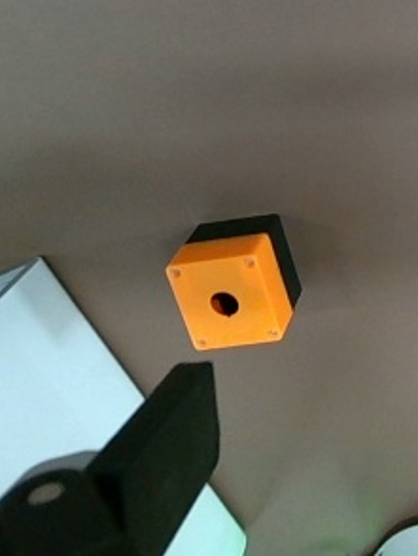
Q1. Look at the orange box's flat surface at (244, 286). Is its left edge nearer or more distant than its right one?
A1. more distant

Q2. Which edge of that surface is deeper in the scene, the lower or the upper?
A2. the lower edge

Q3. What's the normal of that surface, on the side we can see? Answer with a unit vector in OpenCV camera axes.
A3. [-0.33, 0.53, -0.78]

